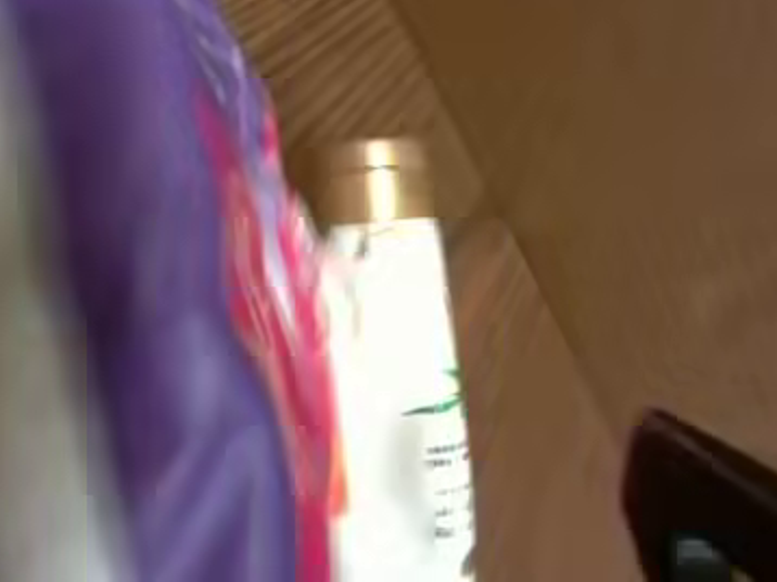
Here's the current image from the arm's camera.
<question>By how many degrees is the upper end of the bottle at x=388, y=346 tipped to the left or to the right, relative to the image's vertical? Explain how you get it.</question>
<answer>Ends: upper x=370, y=140; lower x=408, y=581
Result: Left by 5°.</answer>
